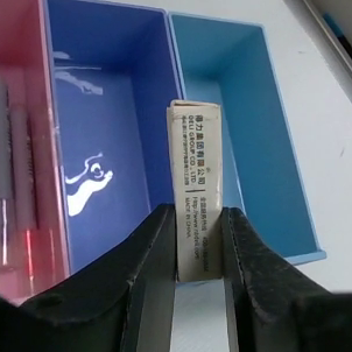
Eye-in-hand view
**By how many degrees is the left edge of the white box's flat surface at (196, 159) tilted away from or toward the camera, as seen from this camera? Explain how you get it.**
Normal (right, down, forward): x=0.11, y=0.06, z=-0.99
Result: Toward by 9°

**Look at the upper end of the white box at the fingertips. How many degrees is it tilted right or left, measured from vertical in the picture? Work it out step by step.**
Ends: upper (197, 100); lower (197, 281)
Result: 0°

